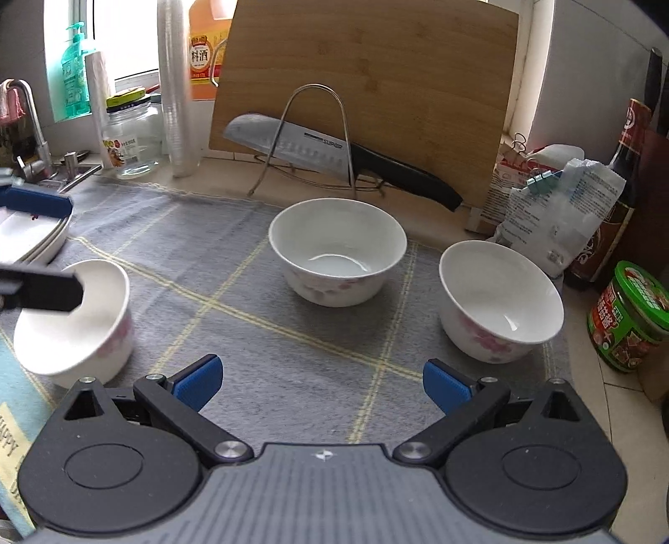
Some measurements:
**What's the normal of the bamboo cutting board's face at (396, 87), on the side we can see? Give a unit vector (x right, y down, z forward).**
x=-0.27, y=0.33, z=-0.90

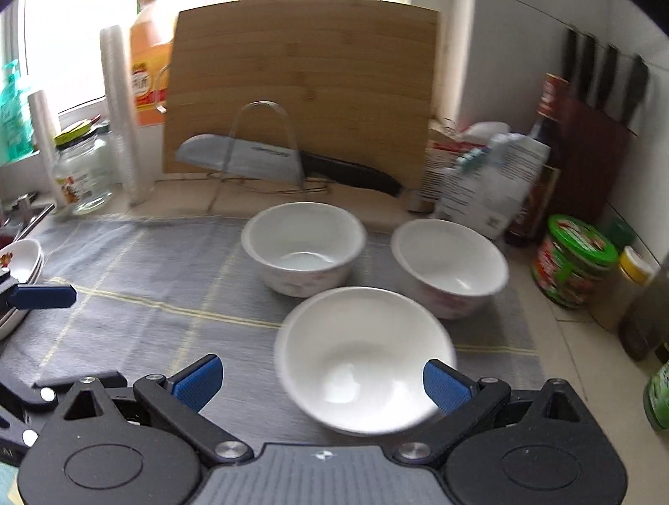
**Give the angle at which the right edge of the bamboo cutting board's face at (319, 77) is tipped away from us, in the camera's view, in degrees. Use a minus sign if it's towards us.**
-6

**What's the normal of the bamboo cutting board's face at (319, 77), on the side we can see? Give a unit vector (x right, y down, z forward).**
x=-0.06, y=0.32, z=-0.95

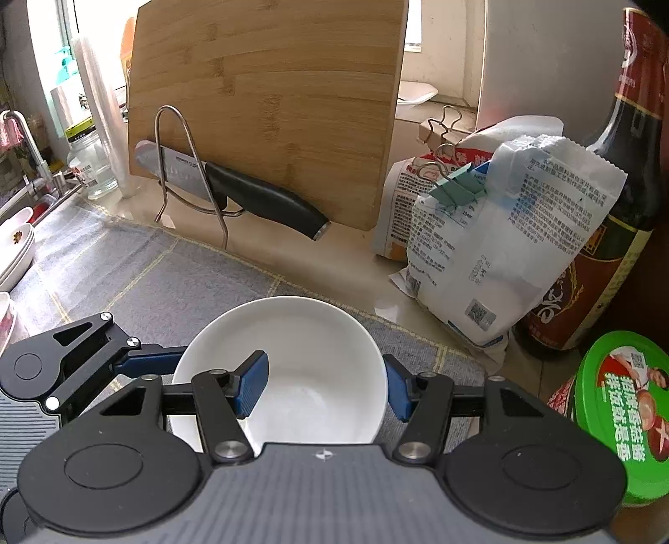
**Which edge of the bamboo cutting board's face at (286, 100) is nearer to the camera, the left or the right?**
right

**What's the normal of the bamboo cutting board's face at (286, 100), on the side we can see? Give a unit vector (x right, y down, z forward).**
x=-0.45, y=0.36, z=-0.81

